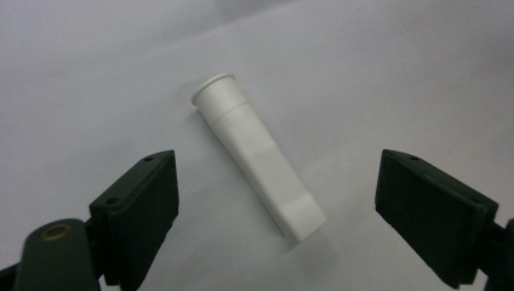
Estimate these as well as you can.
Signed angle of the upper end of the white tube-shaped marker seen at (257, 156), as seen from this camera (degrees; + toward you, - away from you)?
-3
